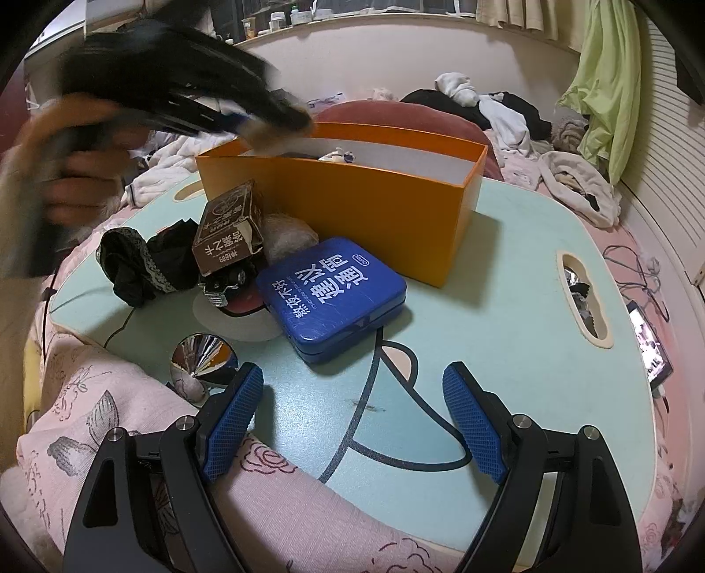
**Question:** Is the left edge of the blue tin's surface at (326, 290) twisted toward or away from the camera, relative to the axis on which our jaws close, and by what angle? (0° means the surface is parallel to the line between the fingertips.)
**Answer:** 3° away

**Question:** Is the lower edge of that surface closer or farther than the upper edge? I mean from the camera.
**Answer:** closer

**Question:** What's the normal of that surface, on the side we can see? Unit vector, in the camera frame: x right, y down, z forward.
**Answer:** x=-0.04, y=-0.68, z=-0.73

